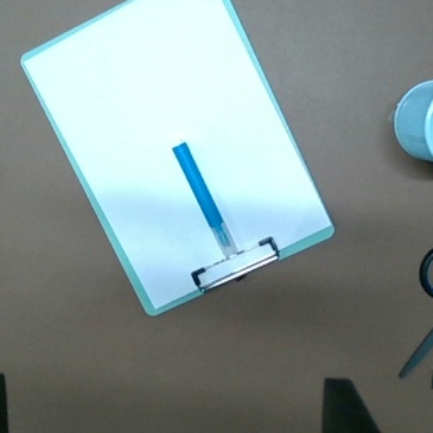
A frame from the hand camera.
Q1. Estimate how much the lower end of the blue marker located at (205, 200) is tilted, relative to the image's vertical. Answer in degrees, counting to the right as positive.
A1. 26

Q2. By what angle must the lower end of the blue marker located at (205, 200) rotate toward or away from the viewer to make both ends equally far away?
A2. turn it toward the viewer by 11 degrees

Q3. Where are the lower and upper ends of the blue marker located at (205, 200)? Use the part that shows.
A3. (232, 255) and (178, 144)

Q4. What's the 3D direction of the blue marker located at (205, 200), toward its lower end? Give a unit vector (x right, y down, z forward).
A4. (0.42, 0.88, 0.22)

